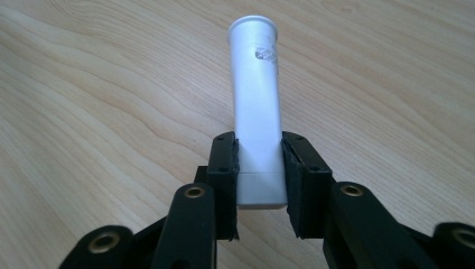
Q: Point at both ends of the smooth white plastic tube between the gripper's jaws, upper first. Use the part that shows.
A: (252, 15) and (262, 208)
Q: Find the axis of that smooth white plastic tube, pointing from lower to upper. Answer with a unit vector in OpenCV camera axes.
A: x=-0.04, y=-1.00, z=0.08
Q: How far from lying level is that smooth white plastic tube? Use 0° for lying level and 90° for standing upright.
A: 22°.
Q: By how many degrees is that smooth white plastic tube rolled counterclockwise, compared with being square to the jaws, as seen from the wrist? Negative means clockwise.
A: 3
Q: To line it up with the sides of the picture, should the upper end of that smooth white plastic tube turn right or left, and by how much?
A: Turn it 3° right.
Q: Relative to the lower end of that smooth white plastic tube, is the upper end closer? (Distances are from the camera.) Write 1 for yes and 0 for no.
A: 0
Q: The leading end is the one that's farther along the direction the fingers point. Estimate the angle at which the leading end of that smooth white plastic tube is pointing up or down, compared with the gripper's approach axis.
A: 68° up.
